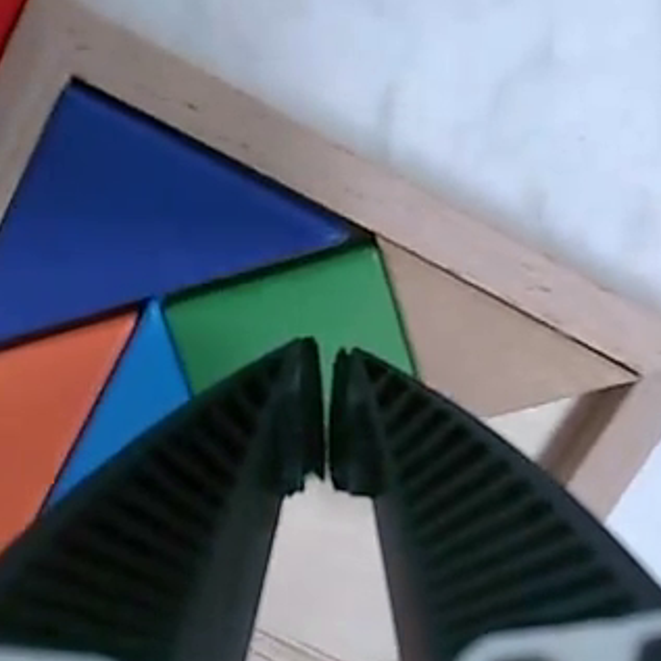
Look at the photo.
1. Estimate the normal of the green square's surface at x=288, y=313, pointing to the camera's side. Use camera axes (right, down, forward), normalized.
[-0.02, 0.34, -0.94]
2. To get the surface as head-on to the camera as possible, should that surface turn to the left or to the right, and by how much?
Turn it 3° right.
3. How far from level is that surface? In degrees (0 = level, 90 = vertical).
2°.
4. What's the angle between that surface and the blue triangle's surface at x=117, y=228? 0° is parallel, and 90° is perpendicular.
1°.
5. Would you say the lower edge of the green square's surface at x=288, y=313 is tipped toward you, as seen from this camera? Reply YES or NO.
NO
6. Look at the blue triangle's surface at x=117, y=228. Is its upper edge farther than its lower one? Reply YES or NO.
NO
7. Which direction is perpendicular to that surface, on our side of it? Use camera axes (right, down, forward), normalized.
[-0.01, 0.36, -0.93]
